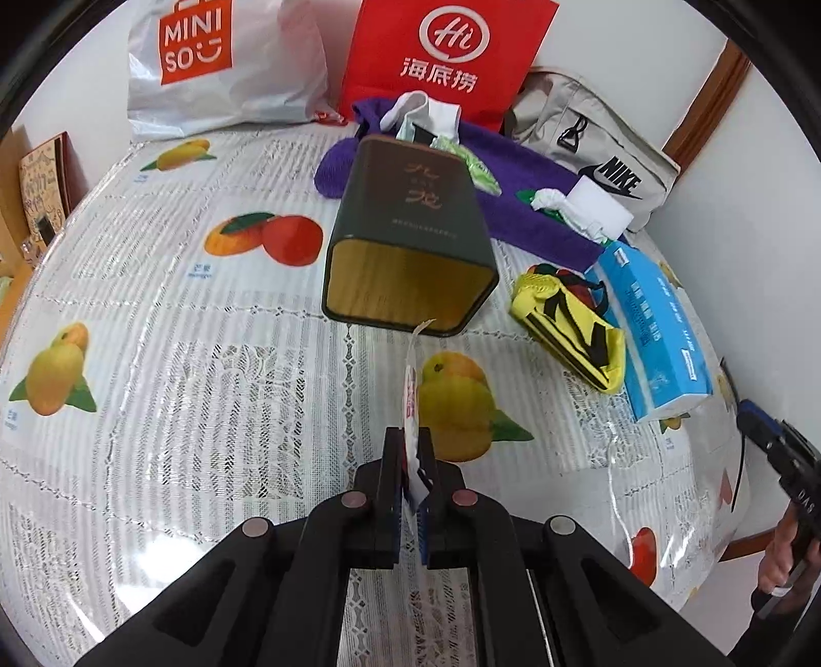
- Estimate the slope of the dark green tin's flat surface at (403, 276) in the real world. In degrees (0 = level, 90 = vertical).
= 89 degrees.
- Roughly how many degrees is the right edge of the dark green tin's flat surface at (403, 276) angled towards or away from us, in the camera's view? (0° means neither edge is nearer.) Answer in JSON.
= {"direction": "towards", "degrees": 1}
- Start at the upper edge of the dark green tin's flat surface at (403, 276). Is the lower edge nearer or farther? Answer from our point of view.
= Farther.
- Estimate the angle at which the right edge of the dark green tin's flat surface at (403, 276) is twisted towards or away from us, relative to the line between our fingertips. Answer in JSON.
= {"direction": "towards", "degrees": 1}
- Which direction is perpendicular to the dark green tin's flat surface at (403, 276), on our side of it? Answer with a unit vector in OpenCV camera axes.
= (0.00, 0.84, -0.54)
